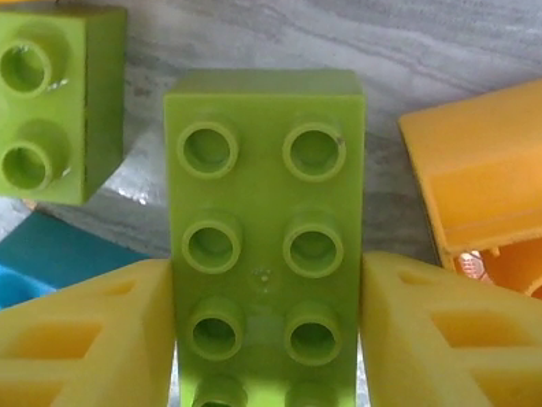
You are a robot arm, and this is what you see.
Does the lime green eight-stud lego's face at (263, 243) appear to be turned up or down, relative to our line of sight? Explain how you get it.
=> Normal (right, down, forward): x=-0.04, y=0.41, z=-0.91
Result: down
